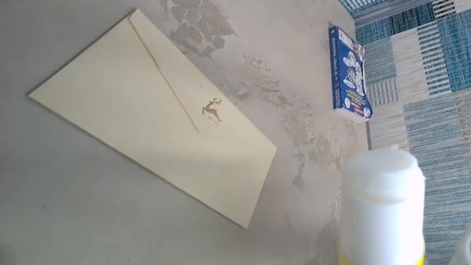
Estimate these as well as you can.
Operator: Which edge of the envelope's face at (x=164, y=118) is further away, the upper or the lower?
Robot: The upper edge.
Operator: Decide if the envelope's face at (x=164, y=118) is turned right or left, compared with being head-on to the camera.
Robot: Right.
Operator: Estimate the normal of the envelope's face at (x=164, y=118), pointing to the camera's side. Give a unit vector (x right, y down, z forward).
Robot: (0.68, -0.17, -0.71)
